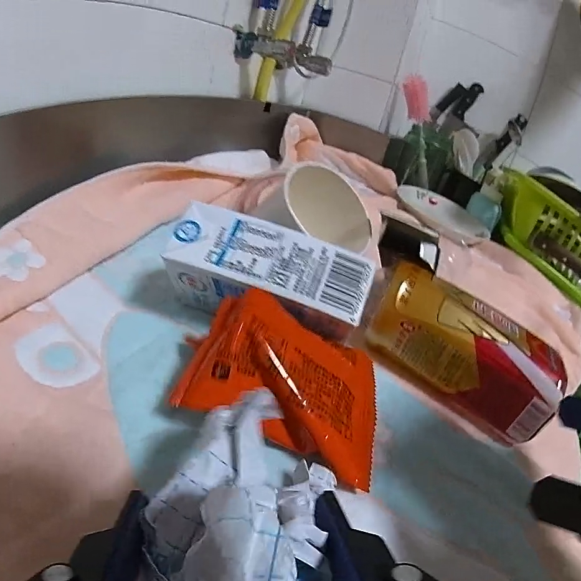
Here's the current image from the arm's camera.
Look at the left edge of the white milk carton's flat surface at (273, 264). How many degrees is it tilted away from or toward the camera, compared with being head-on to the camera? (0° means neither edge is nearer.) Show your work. Normal (right, down, forward): (0.09, -0.47, -0.88)
Result: Toward by 3°
